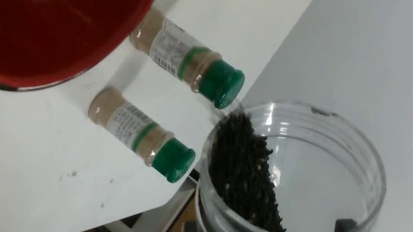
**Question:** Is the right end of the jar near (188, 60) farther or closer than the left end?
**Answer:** closer

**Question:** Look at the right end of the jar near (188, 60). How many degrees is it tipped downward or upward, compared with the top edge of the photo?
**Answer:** down by 37°

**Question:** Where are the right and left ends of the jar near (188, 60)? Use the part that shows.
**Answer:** (236, 96) and (137, 22)

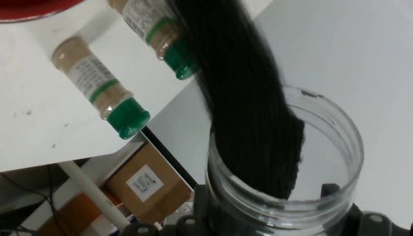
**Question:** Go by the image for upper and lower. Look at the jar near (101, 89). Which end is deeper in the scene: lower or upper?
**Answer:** upper

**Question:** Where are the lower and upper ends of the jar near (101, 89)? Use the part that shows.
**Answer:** (139, 130) and (60, 44)

